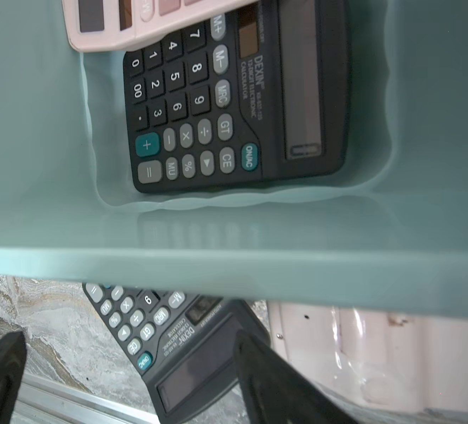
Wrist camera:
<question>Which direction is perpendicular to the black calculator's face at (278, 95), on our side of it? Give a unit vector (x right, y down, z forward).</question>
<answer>[-0.20, 0.12, -0.97]</answer>
